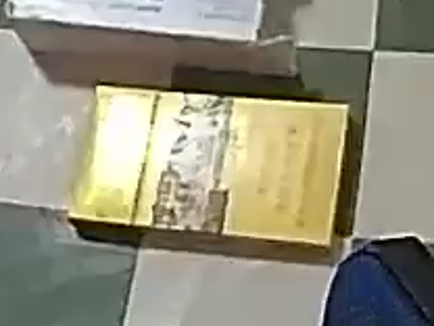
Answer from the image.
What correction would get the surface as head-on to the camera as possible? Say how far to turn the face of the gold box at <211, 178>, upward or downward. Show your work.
Normal (right, down, forward): (-0.13, -0.32, -0.94)
Result: turn it 18 degrees down
